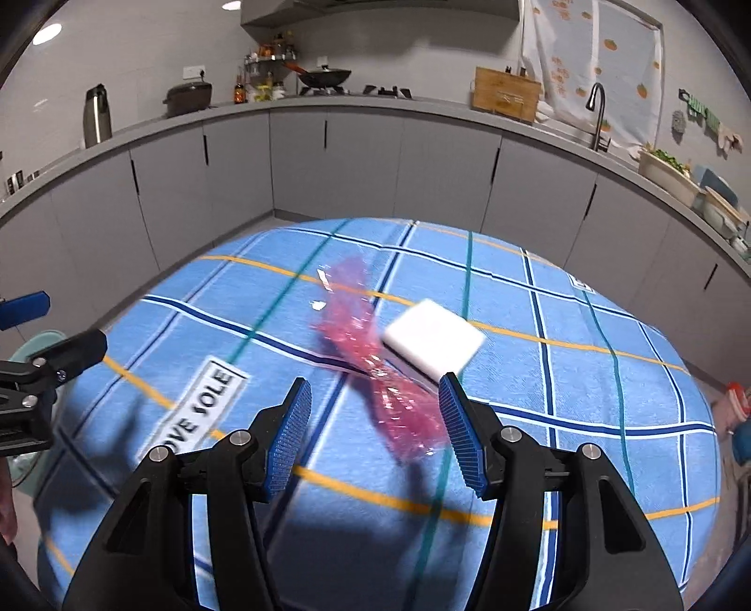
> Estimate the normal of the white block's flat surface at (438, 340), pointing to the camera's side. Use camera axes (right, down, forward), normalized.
(0.12, -0.70, -0.70)
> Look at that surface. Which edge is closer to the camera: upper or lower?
Lower
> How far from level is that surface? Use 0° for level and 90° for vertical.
3 degrees
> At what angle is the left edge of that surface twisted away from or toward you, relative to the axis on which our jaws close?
6 degrees toward
